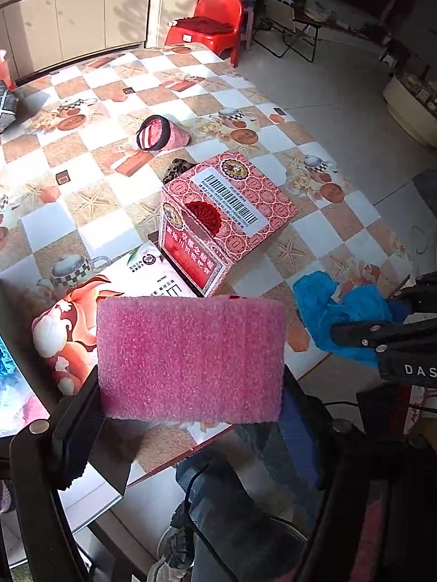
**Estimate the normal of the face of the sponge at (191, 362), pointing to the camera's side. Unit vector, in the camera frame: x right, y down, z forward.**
[0.10, -0.01, -0.99]

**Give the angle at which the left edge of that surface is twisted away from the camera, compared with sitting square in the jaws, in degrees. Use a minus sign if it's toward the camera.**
1

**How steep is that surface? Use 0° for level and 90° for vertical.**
18°

